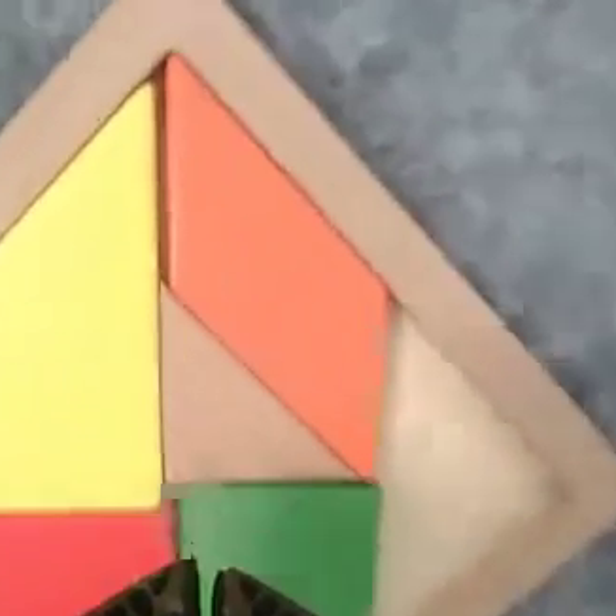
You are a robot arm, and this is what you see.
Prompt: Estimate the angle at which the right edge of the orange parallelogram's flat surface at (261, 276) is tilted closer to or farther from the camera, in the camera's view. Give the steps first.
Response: Normal (right, down, forward): [0.20, 0.08, -0.98]
Result: 8° farther

